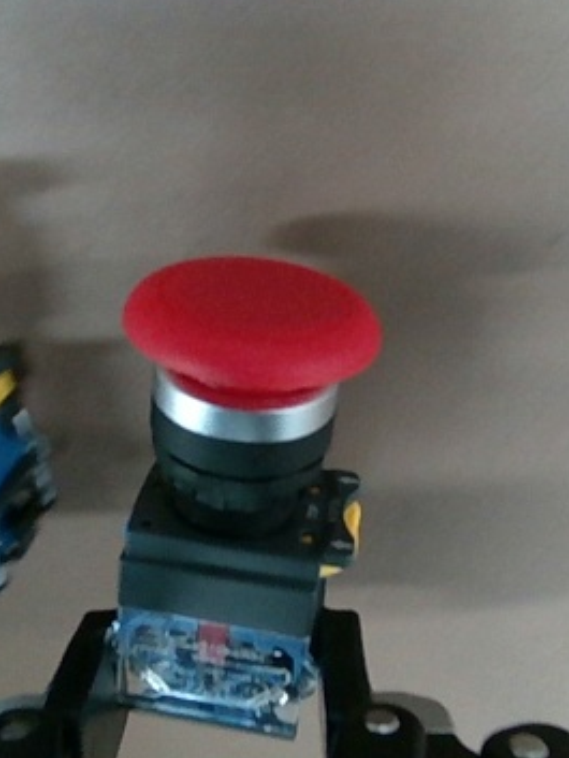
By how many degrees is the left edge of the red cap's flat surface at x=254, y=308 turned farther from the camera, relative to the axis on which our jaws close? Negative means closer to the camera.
-4

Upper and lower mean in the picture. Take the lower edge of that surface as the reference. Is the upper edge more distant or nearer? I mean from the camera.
More distant

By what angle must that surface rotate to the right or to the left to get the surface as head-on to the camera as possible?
Turn it 6 deg to the left

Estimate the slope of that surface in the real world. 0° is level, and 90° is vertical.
83 deg

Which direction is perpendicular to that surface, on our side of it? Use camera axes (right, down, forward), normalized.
[0.07, -0.82, -0.57]

